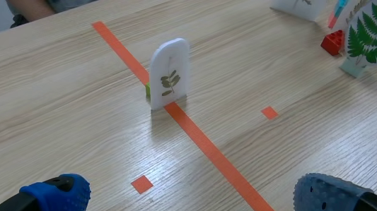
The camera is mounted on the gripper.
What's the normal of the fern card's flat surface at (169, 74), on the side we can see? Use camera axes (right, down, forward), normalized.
[0.62, 0.59, -0.52]
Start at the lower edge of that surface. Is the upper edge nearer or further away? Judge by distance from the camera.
Nearer.
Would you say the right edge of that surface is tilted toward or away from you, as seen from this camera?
Away from me.
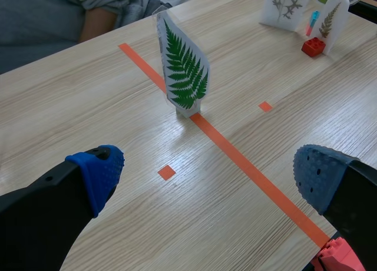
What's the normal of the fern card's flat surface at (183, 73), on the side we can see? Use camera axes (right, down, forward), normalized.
[0.51, 0.44, -0.74]
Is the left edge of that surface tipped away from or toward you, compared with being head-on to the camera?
Toward me.
